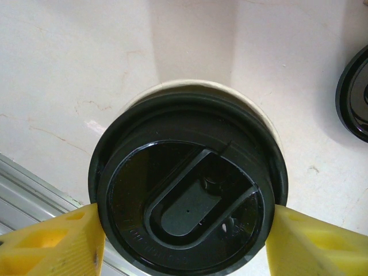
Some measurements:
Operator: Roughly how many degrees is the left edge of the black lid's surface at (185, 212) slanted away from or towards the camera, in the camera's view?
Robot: away by 3 deg
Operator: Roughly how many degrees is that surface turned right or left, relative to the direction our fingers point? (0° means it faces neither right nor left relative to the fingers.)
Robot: left by 3 deg
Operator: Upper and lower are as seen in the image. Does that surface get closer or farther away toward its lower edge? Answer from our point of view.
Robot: farther away
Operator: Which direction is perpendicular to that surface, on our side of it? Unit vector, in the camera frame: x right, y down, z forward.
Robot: (-0.05, 0.23, -0.97)
